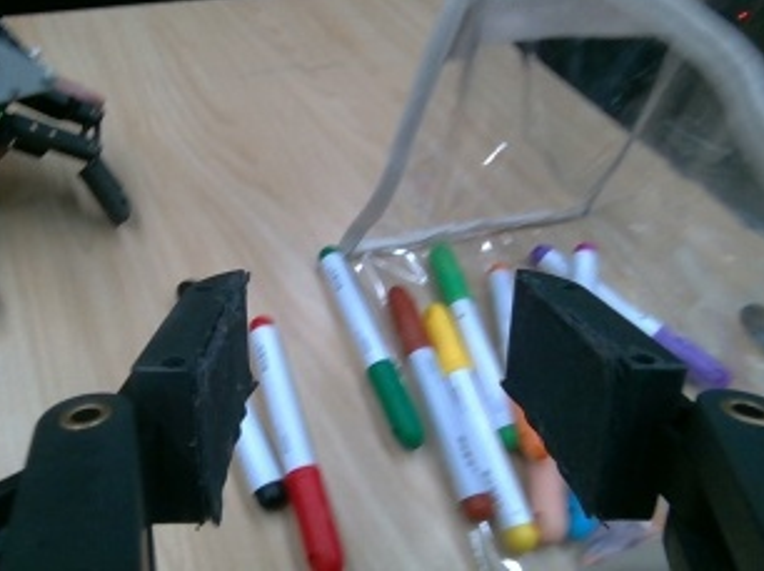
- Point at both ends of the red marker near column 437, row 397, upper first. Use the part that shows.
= column 394, row 287 and column 484, row 520
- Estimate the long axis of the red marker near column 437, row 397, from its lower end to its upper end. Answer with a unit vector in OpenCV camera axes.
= [-0.29, -0.79, 0.55]
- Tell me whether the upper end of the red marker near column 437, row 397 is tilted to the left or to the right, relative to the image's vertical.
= to the left
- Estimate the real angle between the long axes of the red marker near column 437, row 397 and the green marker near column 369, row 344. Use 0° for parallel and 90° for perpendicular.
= 6 deg
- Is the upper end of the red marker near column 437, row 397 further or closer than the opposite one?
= further
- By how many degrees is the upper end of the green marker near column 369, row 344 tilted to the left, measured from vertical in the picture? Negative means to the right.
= 25
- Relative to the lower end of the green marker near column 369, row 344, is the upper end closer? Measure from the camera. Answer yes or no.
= no
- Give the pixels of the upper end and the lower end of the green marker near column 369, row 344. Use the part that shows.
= column 325, row 248 and column 416, row 447
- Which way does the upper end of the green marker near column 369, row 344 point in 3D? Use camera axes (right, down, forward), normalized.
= [-0.38, -0.75, 0.54]
